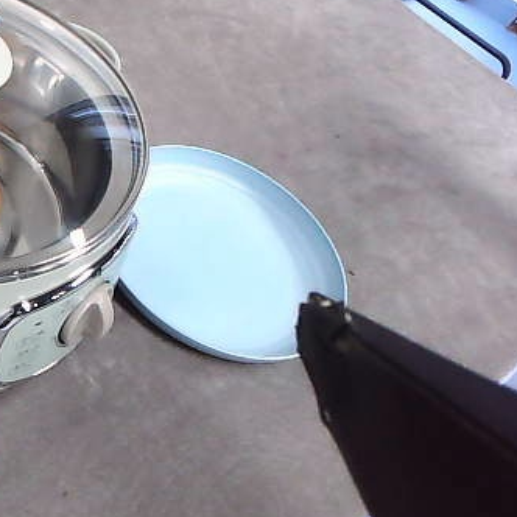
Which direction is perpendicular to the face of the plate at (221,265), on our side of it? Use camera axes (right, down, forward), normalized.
(0.45, -0.60, -0.66)

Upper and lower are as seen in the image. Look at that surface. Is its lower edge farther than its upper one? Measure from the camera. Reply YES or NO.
NO

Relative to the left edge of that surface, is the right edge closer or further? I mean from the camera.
Further.

